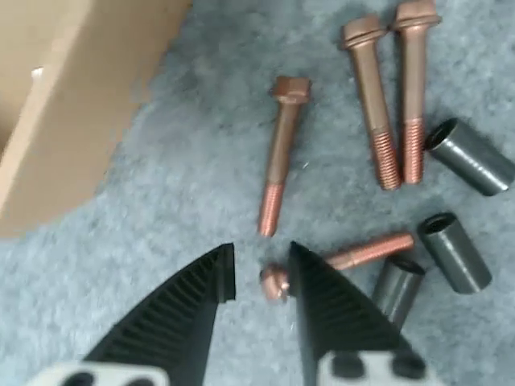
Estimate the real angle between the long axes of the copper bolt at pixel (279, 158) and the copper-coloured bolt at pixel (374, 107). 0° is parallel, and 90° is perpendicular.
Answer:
26 deg
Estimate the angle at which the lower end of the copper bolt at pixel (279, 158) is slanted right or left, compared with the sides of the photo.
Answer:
10 deg left
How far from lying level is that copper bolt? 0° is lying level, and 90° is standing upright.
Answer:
5 deg
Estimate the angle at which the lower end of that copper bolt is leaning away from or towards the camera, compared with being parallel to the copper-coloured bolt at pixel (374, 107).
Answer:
1 deg away from the camera
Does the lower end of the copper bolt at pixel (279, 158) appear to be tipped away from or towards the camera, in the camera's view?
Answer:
Away from the camera
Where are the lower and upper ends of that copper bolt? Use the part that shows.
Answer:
(265, 236) and (294, 76)
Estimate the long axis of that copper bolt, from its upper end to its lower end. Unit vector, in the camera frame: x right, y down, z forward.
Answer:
[-0.16, 0.94, 0.31]
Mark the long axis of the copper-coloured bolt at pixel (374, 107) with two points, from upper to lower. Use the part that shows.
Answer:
(355, 19) and (392, 189)
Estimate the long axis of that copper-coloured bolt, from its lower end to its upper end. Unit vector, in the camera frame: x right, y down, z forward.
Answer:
[-0.29, -0.92, -0.26]
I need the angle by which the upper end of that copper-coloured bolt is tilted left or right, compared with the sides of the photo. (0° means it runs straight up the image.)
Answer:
12 deg left
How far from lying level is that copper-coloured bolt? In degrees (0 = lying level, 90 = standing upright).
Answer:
5 deg
